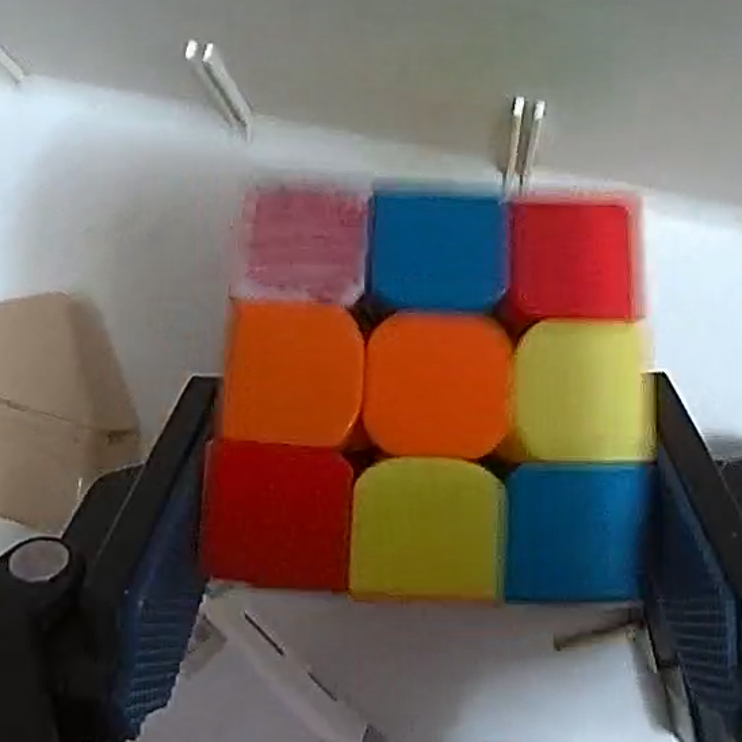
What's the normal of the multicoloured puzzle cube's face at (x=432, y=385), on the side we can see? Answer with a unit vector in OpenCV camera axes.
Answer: [-0.08, -0.20, -0.98]
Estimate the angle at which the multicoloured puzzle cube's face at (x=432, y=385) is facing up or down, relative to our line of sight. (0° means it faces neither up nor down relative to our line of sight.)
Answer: 10 deg up.
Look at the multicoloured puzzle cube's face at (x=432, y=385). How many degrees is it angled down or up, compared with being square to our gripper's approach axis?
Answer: 39 deg up.
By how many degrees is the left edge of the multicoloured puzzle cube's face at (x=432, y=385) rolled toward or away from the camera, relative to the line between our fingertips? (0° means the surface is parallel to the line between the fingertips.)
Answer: 1 deg away.
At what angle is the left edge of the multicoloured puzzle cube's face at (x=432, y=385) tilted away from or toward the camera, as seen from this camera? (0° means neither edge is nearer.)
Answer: 1 deg away.
